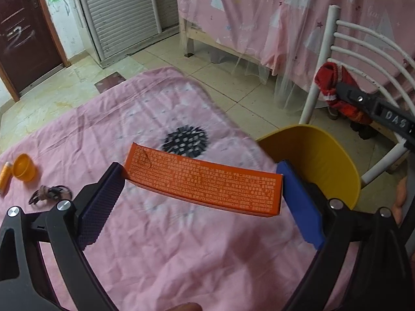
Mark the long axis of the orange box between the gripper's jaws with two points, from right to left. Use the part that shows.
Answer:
(282, 198) and (126, 160)
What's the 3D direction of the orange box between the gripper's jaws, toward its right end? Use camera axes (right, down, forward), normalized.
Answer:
[0.97, 0.22, -0.11]
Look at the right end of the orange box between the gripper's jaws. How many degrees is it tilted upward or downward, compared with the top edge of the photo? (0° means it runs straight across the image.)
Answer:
14 degrees down
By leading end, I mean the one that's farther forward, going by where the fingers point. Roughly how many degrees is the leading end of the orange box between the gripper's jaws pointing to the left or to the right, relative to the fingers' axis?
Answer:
75 degrees left
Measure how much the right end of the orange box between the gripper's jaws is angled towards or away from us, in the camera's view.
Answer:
7 degrees towards
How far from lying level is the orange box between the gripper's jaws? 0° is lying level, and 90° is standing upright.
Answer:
5 degrees
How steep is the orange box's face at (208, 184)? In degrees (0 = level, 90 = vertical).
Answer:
11 degrees
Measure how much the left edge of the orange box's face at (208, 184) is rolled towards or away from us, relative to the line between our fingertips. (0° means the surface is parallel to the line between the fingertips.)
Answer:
4 degrees away
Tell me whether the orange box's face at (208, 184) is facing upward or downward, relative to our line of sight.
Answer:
up
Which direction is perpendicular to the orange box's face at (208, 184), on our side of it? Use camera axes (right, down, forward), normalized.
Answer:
[-0.03, -0.36, -0.93]
